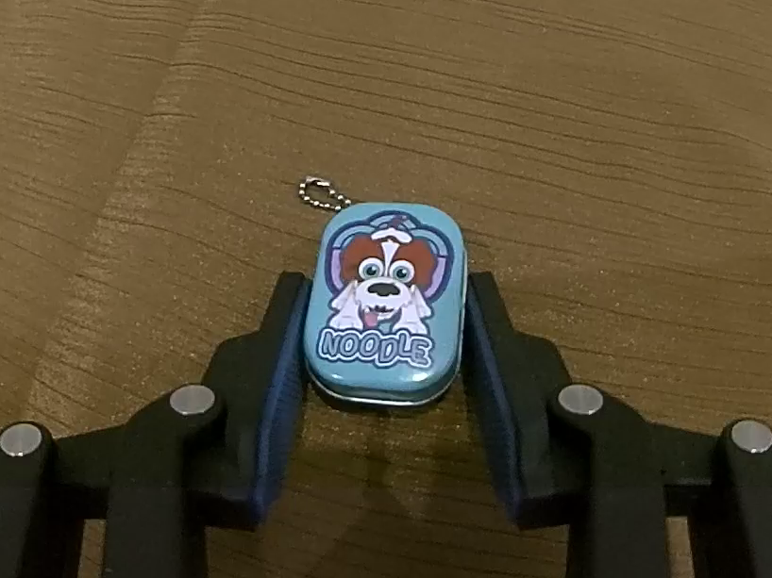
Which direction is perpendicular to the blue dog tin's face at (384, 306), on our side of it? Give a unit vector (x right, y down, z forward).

(0.03, -0.40, -0.92)

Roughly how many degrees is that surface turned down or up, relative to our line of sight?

Up by 22°

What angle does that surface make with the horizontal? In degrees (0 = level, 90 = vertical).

1°

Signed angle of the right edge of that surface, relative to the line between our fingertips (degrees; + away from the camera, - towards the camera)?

2

